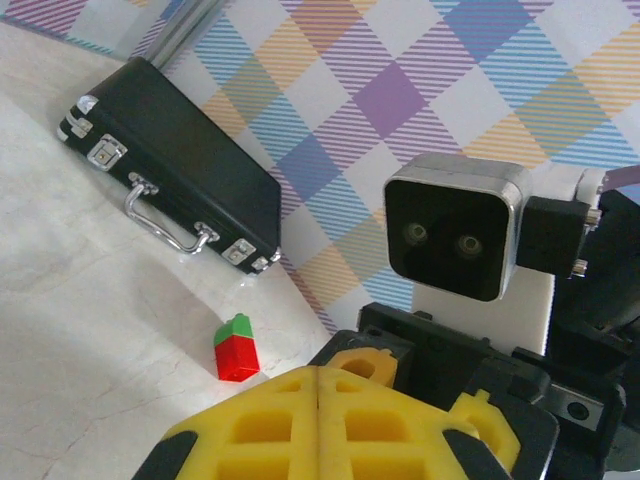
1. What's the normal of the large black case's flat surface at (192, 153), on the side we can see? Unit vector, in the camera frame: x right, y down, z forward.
(0.76, -0.54, -0.35)
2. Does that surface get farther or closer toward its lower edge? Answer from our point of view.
Closer
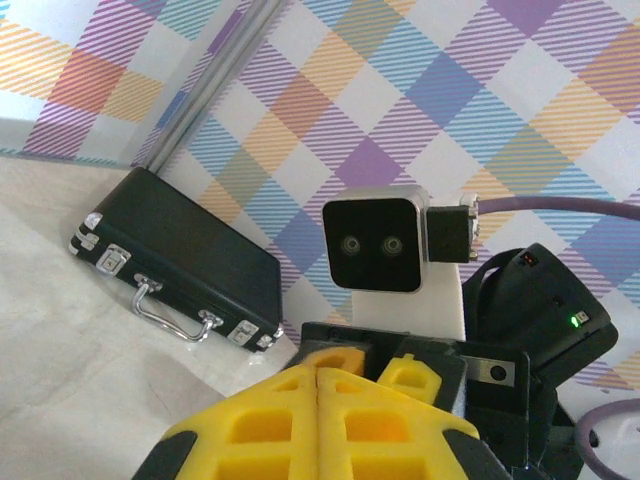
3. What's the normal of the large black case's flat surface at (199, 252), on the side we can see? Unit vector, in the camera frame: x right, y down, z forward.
(0.67, -0.68, -0.29)
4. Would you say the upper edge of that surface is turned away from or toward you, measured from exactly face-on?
Away from me
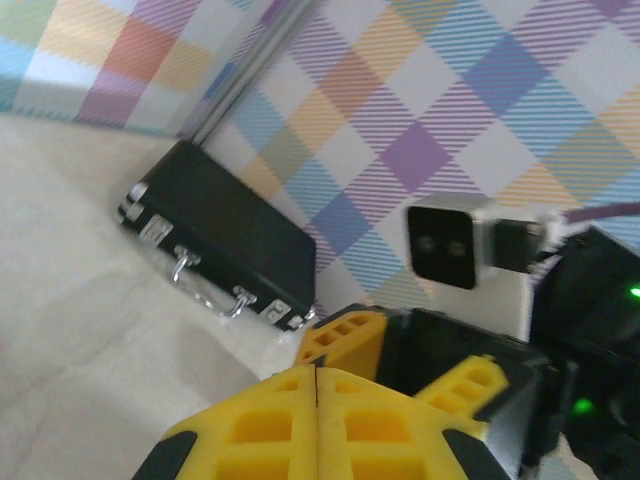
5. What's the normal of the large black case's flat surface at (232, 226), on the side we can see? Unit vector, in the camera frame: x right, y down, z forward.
(0.69, -0.61, -0.39)
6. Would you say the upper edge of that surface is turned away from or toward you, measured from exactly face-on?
Away from me
